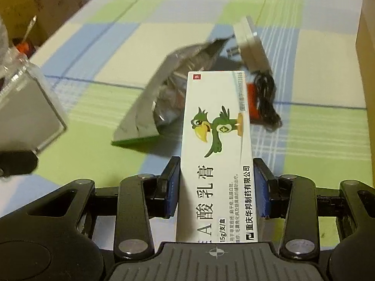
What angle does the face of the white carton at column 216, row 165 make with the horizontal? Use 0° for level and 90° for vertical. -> 8°
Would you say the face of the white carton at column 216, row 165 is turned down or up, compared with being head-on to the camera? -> up
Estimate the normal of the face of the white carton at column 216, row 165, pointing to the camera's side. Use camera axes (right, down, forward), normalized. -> [-0.10, -0.51, -0.85]
